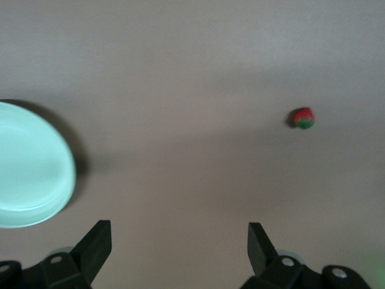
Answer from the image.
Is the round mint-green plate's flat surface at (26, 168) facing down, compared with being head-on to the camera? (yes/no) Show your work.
Normal (right, down, forward): x=0.05, y=0.28, z=-0.96
Result: yes
